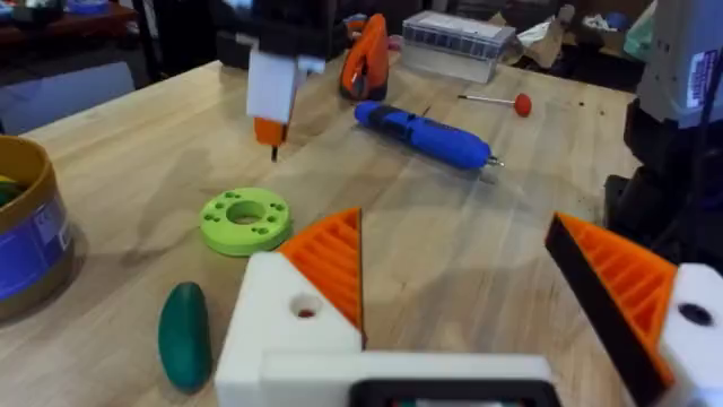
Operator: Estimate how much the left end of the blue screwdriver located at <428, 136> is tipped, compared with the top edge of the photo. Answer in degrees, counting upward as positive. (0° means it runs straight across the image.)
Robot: 22
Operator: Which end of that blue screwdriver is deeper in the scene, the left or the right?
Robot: the left end
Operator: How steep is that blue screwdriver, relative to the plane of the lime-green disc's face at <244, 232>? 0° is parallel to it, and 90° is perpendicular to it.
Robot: 1 deg
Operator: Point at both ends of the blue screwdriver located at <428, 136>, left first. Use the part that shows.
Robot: <356, 106> and <503, 166>
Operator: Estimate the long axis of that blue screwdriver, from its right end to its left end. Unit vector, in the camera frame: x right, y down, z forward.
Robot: x=-0.78, y=-0.42, z=0.46
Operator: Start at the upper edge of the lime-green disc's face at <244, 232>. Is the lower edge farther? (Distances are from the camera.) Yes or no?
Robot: no
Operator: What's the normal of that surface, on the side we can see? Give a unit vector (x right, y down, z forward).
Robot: x=0.07, y=-0.78, z=-0.62
